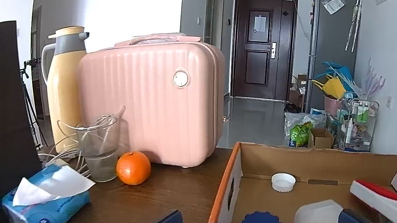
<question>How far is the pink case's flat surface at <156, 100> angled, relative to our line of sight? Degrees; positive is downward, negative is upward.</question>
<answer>14</answer>
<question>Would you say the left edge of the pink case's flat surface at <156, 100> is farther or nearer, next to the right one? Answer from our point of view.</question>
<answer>farther</answer>
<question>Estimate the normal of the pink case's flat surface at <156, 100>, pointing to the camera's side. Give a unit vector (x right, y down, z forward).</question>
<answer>(-0.30, 0.25, -0.92)</answer>
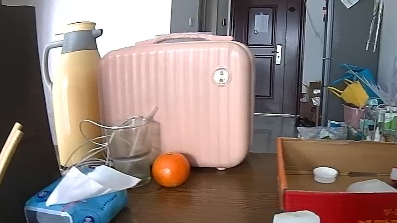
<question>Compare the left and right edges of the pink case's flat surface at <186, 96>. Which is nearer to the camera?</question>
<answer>the right edge</answer>
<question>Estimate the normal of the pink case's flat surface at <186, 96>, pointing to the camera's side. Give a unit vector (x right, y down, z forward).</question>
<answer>(-0.26, 0.19, -0.95)</answer>
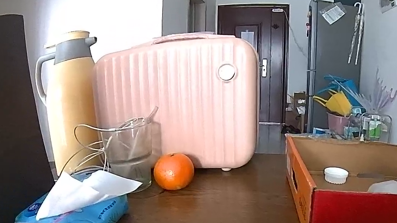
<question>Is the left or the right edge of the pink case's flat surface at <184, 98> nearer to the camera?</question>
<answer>the right edge</answer>
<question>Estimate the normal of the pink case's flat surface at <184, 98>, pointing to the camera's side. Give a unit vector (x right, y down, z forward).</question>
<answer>(-0.22, 0.16, -0.96)</answer>
